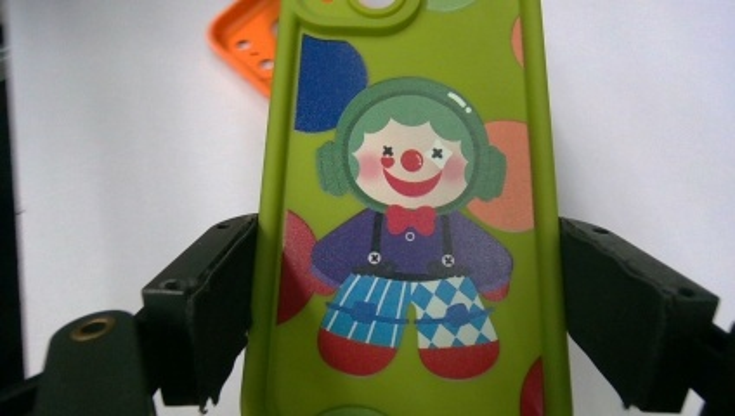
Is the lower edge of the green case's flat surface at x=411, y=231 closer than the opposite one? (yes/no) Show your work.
Normal (right, down, forward): x=0.00, y=-0.24, z=-0.97
Result: Yes
